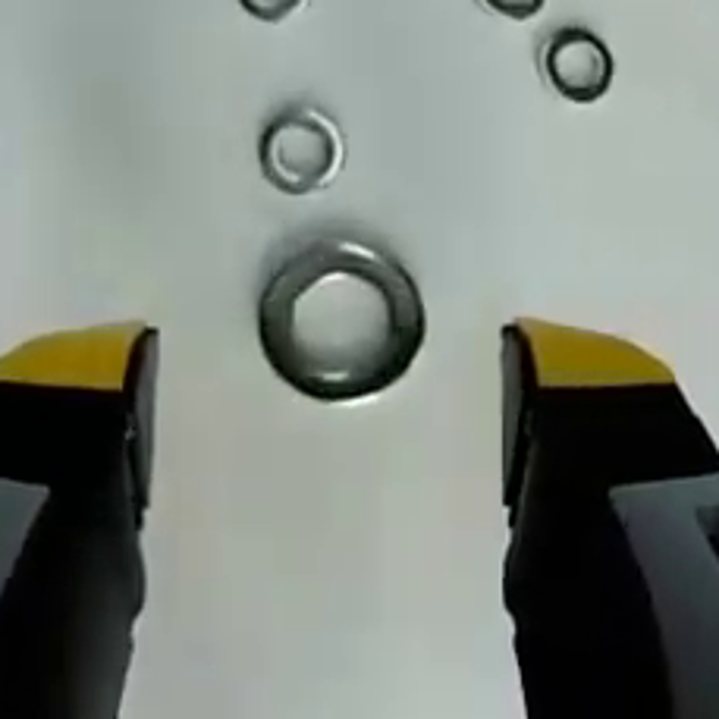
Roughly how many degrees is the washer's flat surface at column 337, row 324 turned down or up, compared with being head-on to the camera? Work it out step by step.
Normal (right, down, forward): (0.03, 0.14, -0.99)
Result: 5° down
